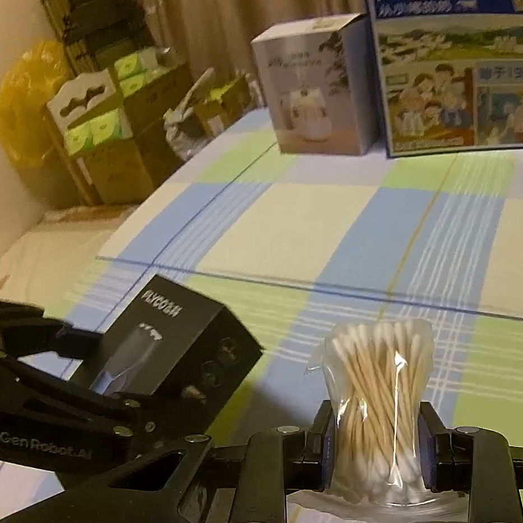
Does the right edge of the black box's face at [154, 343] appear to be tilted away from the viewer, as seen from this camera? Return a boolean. False
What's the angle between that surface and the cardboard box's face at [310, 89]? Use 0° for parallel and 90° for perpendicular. 83°.
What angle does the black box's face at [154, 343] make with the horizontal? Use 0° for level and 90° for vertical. 9°.
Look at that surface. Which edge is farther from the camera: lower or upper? Upper.
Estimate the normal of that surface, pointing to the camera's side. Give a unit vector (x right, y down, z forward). [-0.44, -0.68, -0.58]
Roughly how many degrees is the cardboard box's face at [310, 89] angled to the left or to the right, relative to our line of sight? 30° left.
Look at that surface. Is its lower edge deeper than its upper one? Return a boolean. True
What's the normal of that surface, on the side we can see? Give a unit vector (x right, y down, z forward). [-0.52, 0.64, -0.56]
